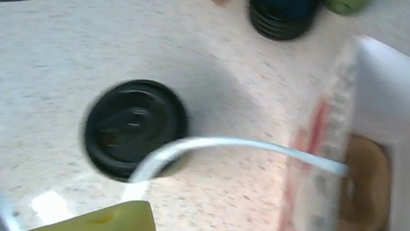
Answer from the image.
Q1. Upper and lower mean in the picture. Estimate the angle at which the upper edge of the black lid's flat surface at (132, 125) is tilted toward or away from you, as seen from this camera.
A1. 14° away from me

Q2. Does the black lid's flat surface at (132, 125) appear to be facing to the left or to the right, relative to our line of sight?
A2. to the left

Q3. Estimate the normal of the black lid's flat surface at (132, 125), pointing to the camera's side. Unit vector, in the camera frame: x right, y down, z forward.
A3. x=-0.15, y=-0.26, z=-0.96

